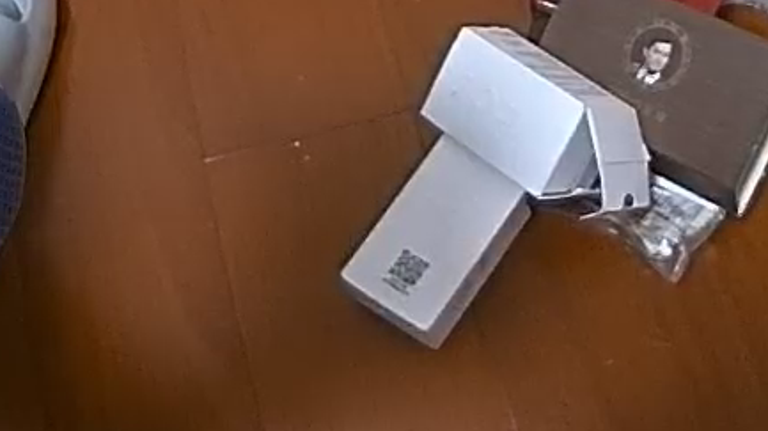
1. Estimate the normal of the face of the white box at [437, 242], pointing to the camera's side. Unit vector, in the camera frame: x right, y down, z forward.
x=-0.13, y=-0.28, z=-0.95
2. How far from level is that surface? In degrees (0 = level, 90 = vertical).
1°
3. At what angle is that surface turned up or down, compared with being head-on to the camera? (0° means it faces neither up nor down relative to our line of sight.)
Up by 15°
